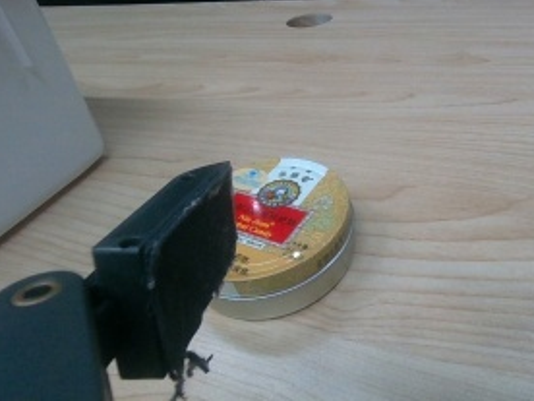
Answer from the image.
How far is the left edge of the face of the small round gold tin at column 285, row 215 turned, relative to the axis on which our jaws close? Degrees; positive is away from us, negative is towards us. 6
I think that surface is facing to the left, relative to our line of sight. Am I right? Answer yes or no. yes
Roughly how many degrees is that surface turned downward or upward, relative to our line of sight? upward by 48°
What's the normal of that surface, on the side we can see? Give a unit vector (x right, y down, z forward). x=-0.22, y=-0.75, z=-0.62
